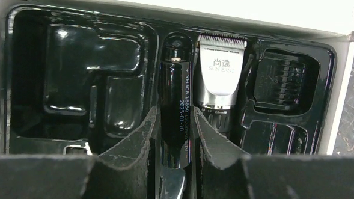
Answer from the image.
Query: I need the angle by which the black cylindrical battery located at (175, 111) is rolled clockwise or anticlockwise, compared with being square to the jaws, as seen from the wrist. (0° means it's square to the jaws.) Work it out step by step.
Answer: Ends: upper (176, 58); lower (175, 167)
Axis, lower to upper (right, down, forward): (0.01, -0.96, -0.28)
Fingers: (0.00, -0.81, 0.59)
Result: 2 deg clockwise.
